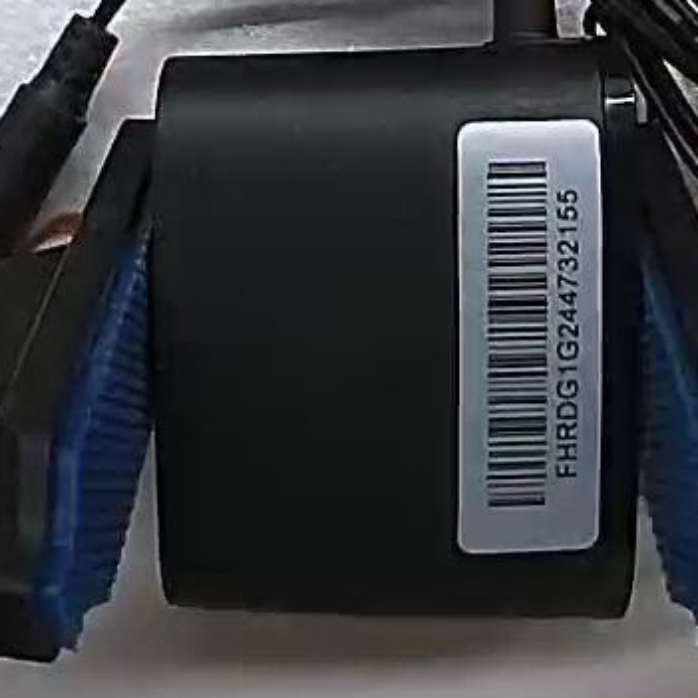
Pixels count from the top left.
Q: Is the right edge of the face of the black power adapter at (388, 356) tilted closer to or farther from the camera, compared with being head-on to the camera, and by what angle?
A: 5° closer to the camera
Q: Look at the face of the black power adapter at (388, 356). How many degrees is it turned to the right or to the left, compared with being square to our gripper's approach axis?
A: 7° to the left
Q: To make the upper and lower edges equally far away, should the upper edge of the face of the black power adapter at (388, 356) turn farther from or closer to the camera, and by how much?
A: turn it 8° farther from the camera
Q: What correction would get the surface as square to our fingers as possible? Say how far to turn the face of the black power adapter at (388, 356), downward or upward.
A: turn it 31° downward
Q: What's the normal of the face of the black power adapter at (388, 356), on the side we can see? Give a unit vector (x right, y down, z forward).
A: (-0.12, 0.13, -0.98)
